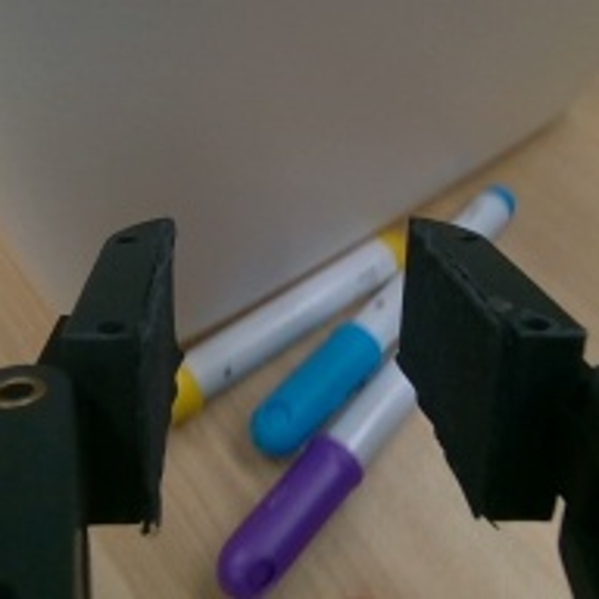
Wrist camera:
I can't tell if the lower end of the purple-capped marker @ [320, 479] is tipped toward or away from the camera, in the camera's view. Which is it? Toward the camera
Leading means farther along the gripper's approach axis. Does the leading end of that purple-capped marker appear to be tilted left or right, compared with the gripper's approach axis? Right
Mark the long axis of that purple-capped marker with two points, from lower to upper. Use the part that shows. [223, 587] and [412, 378]
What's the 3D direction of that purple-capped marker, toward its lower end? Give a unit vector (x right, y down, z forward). (-0.66, 0.59, -0.46)
